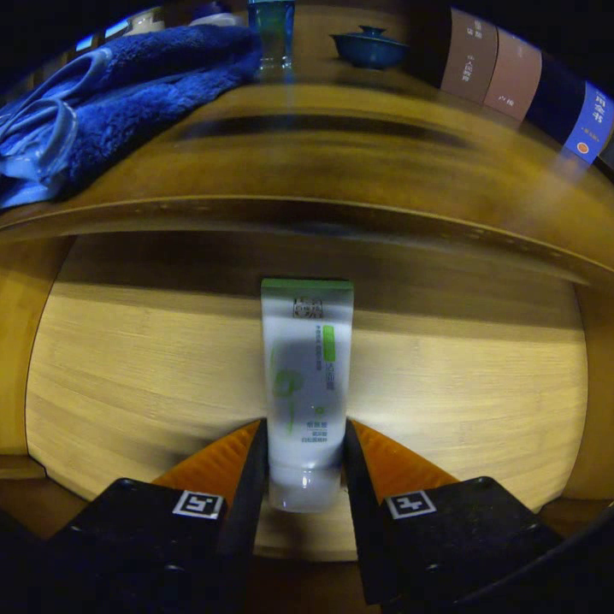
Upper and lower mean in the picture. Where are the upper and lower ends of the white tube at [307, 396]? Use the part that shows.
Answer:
[308, 279] and [306, 512]
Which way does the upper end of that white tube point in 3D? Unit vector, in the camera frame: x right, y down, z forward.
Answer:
(0.01, -0.98, 0.22)
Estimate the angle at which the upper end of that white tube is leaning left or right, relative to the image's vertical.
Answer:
1° right.
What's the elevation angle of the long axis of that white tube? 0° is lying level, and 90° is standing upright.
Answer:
6°.
